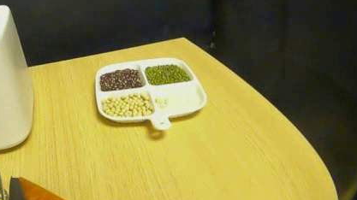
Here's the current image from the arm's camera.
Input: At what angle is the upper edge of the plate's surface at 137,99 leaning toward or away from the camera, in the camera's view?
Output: away by 51°
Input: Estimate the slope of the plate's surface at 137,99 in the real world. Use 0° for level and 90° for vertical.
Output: 5°
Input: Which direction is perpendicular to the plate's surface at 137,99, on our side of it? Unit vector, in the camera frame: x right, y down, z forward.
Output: (0.06, -0.78, -0.63)
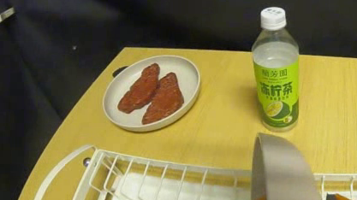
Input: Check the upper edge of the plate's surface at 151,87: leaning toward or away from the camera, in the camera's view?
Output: away
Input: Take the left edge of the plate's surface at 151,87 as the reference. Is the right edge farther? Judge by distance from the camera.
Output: nope
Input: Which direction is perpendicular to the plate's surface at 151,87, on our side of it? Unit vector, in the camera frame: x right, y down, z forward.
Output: (-0.33, -0.64, -0.70)
